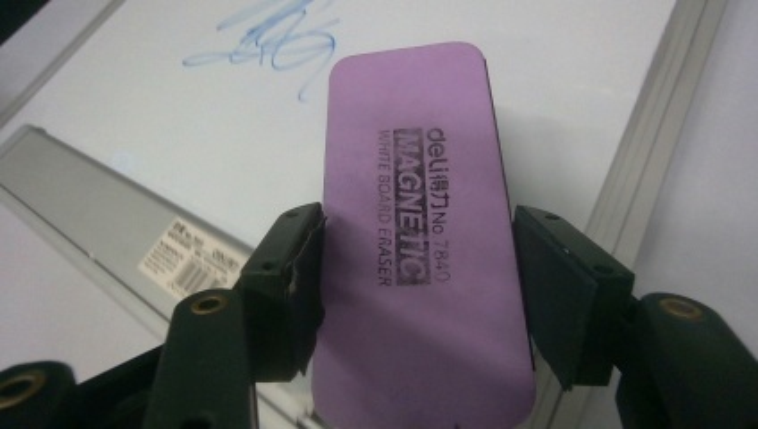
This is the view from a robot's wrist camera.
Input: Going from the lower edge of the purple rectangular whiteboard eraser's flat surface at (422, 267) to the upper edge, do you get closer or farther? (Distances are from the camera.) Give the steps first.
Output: Normal (right, down, forward): x=-0.18, y=-0.36, z=-0.91
Result: Farther.
